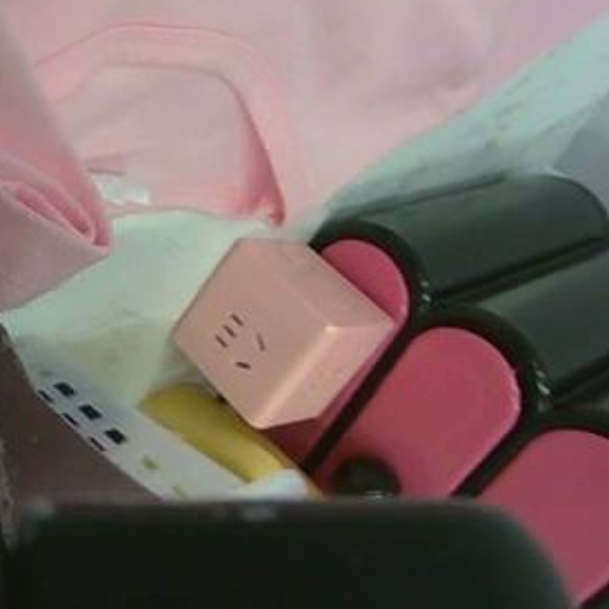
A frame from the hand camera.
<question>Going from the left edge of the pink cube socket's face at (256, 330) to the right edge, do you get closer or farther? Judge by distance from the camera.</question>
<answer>Closer</answer>
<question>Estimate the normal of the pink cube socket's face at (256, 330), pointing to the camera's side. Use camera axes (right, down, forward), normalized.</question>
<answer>[-0.48, 0.00, -0.88]</answer>
